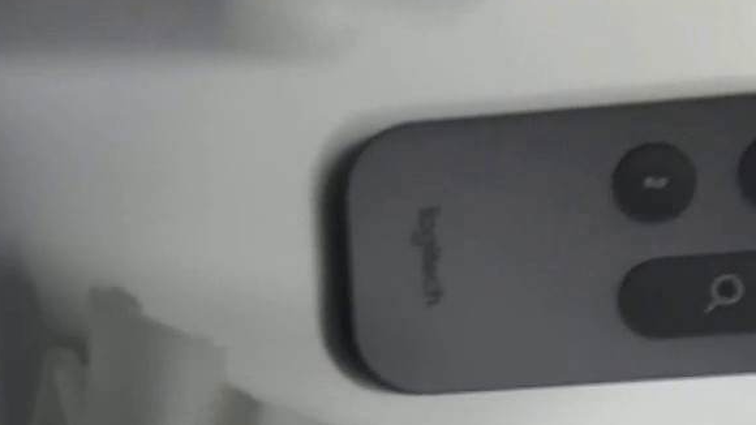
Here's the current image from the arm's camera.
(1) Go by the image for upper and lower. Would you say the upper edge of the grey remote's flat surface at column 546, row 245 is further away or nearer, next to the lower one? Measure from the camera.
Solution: Further away.
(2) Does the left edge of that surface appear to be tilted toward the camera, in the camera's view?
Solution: Yep.
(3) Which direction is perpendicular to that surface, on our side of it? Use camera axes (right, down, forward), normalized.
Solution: [0.35, -0.20, -0.92]
